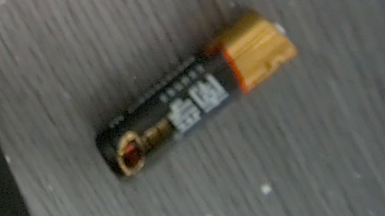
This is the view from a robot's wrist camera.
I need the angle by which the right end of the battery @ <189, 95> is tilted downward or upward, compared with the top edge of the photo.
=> 37 deg up.
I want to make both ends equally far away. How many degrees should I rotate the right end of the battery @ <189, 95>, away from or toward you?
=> Turn it 3 deg away from me.
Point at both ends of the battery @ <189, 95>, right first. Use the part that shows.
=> <279, 26> and <104, 160>
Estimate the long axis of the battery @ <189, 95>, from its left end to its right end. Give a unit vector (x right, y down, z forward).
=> (0.78, -0.62, -0.05)
